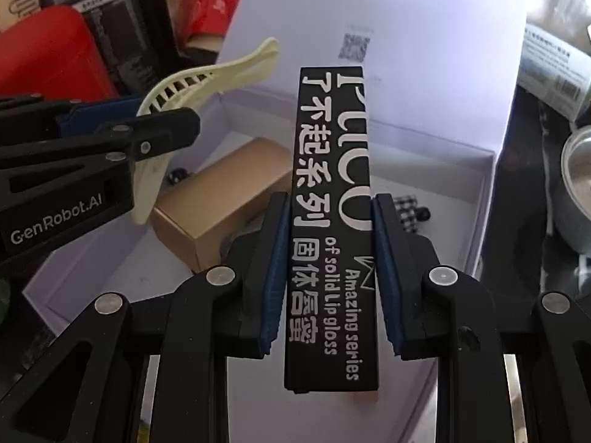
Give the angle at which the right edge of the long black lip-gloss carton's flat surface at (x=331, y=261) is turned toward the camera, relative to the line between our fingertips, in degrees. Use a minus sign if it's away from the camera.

1

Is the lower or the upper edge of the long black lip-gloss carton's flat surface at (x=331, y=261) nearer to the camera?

the lower edge

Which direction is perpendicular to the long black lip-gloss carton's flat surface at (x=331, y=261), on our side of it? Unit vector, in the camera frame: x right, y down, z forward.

[-0.10, -0.41, -0.91]

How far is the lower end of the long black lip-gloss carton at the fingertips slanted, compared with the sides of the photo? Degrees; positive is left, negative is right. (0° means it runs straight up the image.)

0

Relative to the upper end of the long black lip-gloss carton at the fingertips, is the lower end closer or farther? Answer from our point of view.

closer

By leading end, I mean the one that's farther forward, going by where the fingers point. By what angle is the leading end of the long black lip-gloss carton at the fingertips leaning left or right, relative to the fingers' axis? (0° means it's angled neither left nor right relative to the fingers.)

0 degrees

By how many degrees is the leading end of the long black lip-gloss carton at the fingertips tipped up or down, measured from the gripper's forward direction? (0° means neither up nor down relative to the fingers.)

up by 33 degrees

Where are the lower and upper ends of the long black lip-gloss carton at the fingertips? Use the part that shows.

(x=330, y=394) and (x=332, y=65)

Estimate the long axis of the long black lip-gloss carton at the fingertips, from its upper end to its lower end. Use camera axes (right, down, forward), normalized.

[-0.06, 0.91, -0.41]

